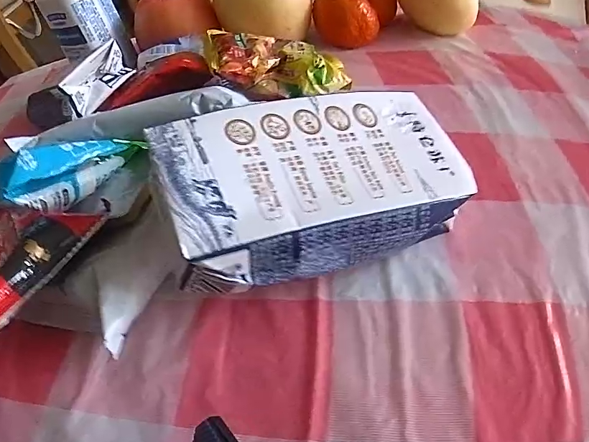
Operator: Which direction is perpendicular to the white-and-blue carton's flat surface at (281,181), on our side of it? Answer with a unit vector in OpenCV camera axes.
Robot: x=0.25, y=-0.48, z=-0.84
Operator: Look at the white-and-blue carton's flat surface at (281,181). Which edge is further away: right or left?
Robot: right
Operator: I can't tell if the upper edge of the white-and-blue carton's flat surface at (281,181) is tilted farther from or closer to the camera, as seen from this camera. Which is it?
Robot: farther
